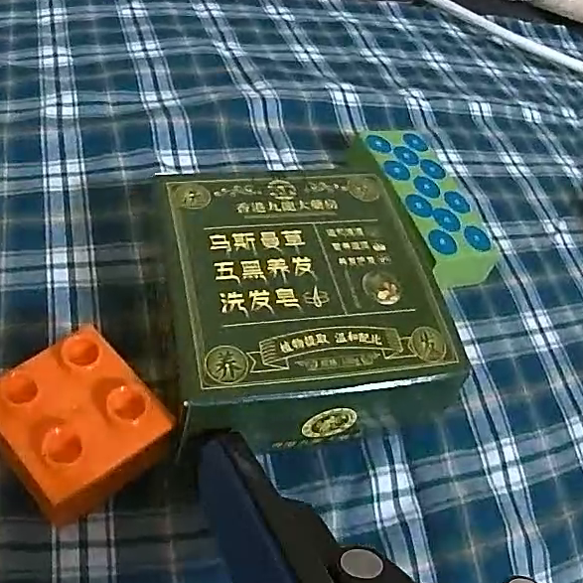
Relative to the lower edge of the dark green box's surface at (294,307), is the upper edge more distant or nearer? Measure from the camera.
More distant.

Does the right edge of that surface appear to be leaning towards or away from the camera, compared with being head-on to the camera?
Away.

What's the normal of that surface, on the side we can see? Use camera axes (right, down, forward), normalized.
[0.21, -0.61, -0.77]

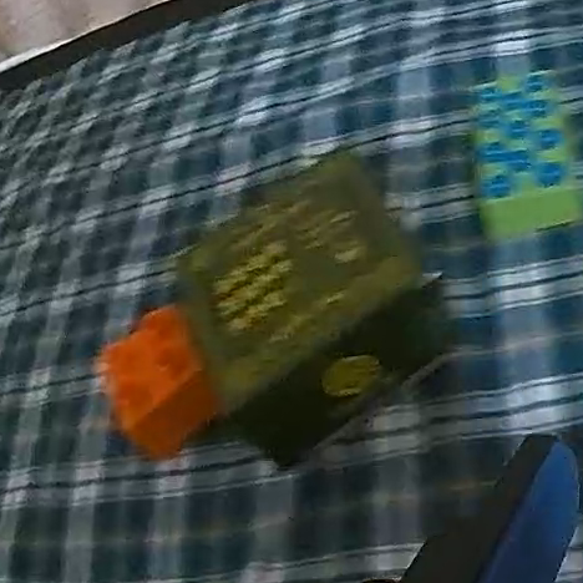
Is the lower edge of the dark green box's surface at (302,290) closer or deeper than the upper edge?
Closer.

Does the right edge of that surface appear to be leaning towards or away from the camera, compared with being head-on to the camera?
Towards.

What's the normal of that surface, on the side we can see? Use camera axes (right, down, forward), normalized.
[-0.46, -0.59, -0.66]

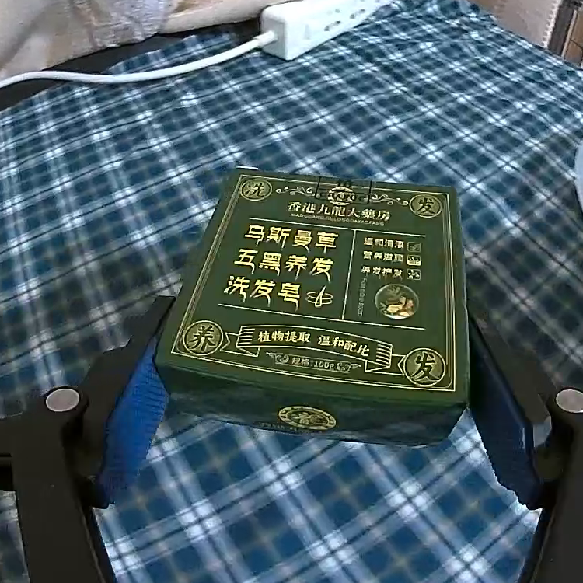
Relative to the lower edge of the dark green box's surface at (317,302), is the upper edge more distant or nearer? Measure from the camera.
More distant.

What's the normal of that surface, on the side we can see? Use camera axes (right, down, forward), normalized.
[-0.05, -0.56, -0.83]

